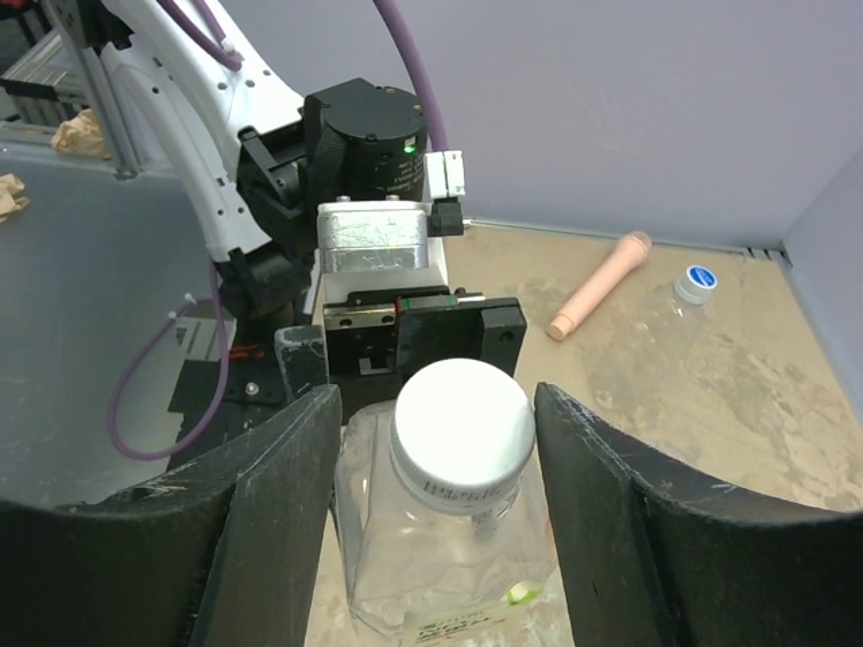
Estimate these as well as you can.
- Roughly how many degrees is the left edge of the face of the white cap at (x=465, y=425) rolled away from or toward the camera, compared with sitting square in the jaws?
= 5° toward.
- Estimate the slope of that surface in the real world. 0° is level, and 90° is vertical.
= 4°.
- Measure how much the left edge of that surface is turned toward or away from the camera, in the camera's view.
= 8° toward.
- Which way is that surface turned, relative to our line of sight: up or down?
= Up.
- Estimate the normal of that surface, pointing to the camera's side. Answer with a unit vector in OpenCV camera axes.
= x=0.06, y=-0.60, z=-0.80
